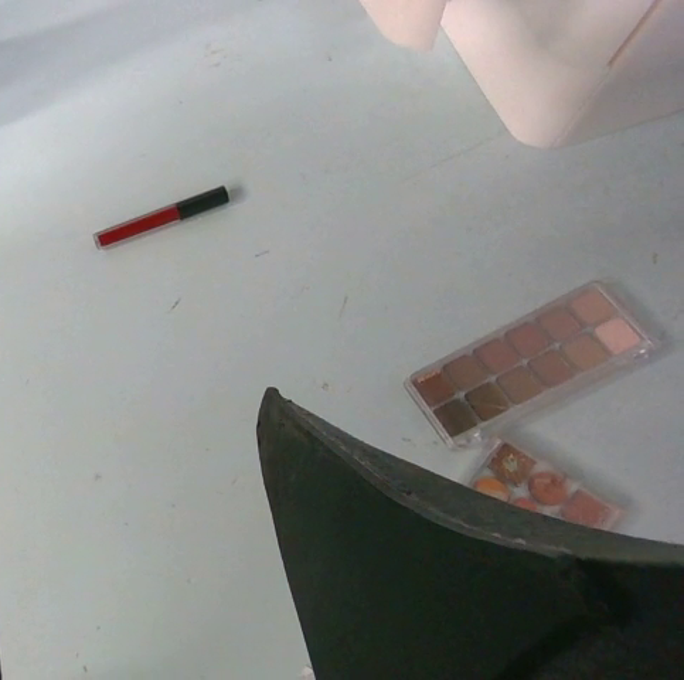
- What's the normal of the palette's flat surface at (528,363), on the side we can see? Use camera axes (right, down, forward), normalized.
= (0.14, -0.32, -0.94)
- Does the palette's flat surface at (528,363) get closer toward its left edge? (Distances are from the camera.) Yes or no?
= Yes
